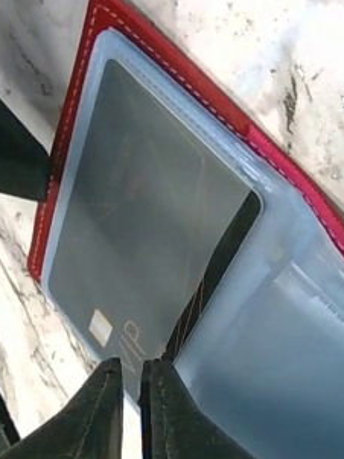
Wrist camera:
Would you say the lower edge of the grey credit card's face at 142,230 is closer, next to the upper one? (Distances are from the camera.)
no
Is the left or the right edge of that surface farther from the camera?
left
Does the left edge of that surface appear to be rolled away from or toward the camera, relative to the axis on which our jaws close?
away
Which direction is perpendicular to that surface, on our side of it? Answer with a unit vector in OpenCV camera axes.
[-0.74, 0.24, -0.63]
